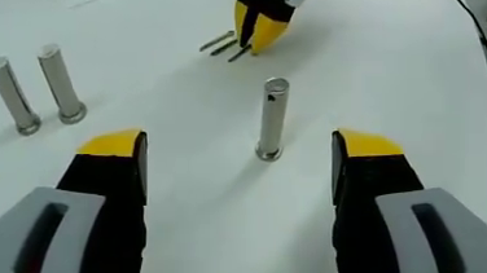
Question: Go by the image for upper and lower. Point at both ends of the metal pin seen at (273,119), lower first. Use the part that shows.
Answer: (266,161) and (278,77)

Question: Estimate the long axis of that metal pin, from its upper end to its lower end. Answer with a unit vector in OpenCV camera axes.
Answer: (-0.02, 0.62, 0.79)

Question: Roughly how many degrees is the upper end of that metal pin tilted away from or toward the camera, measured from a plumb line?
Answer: toward by 1°

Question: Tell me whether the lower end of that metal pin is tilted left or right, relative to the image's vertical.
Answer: left

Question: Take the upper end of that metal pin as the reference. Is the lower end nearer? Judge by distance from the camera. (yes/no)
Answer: no

